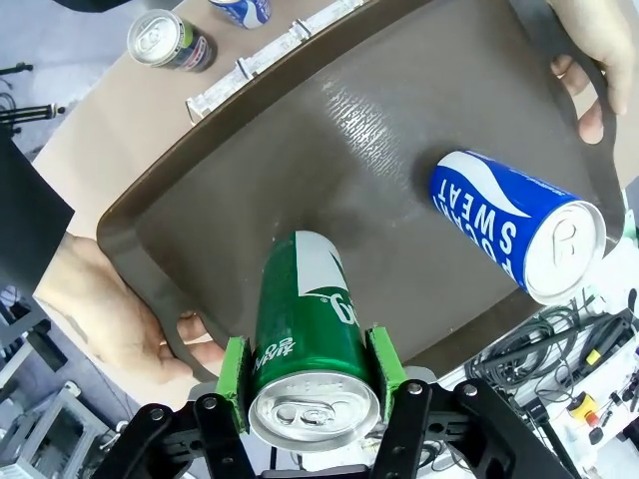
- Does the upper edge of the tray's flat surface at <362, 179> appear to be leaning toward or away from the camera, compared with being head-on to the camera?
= Toward the camera.
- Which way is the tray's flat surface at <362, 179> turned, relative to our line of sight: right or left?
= Right.
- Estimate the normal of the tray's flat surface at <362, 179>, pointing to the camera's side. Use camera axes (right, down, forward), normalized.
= (0.08, 0.45, -0.89)
